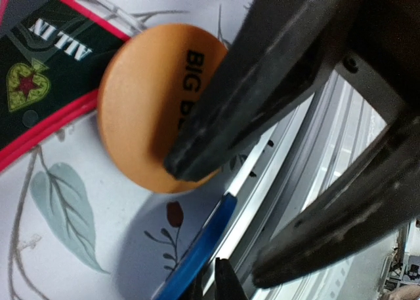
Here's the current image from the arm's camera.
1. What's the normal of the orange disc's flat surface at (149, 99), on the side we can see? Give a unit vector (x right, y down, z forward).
x=0.63, y=0.19, z=-0.75
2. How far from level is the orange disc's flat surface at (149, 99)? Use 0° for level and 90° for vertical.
14°
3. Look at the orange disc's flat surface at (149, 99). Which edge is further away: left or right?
right
